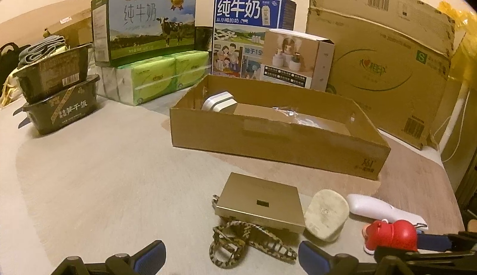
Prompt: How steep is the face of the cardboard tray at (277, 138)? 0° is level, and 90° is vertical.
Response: 89 degrees

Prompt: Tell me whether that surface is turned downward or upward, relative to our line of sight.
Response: downward

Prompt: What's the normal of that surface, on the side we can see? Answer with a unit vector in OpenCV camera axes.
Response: (-0.13, 0.50, -0.86)

